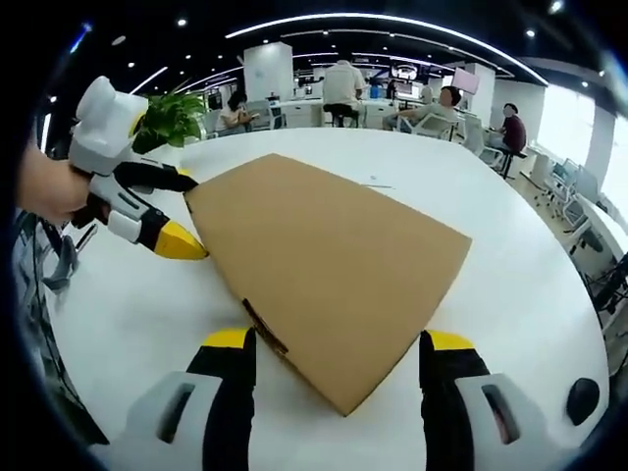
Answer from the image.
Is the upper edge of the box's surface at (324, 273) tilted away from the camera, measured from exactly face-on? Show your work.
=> Normal (right, down, forward): [-0.06, -0.75, -0.66]
Result: Yes
